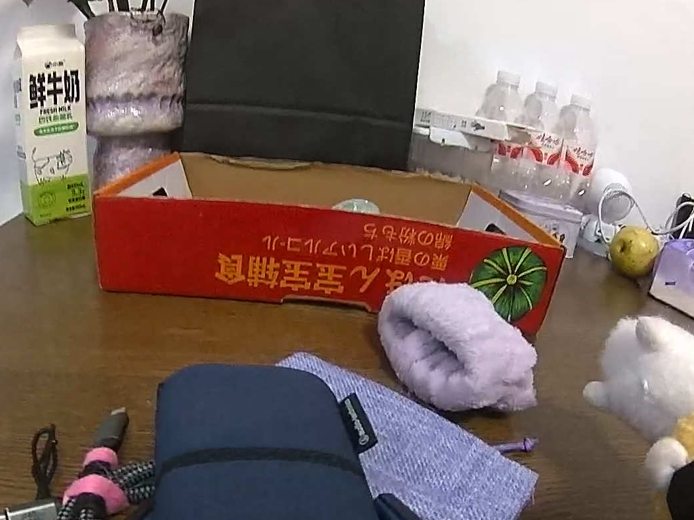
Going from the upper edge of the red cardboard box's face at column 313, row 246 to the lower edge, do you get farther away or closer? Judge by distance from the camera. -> Farther away
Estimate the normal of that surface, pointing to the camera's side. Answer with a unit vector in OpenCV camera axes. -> (0.05, 0.37, -0.93)
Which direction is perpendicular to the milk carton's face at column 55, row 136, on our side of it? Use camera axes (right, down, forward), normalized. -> (0.70, 0.30, -0.65)
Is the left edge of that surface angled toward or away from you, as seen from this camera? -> Toward
